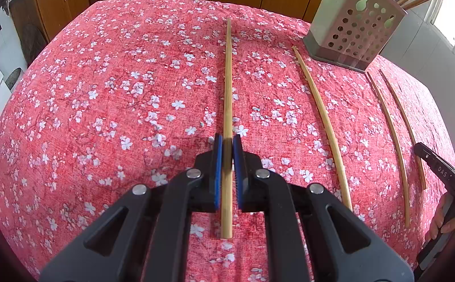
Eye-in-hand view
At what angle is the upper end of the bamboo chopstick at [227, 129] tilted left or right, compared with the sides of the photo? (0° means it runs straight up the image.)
right by 1 degree

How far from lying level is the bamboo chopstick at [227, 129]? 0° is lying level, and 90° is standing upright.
1 degree

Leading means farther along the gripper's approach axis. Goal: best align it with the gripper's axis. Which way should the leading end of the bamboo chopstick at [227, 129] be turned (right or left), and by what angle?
turn it left by 1 degree

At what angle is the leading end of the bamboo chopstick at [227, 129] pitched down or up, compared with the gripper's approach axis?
up by 36 degrees

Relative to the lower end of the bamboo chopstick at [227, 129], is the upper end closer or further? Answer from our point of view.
further

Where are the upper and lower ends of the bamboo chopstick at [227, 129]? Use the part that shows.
[228, 18] and [226, 238]

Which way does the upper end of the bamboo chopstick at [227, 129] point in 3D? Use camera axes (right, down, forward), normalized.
x=0.01, y=-0.91, z=0.42

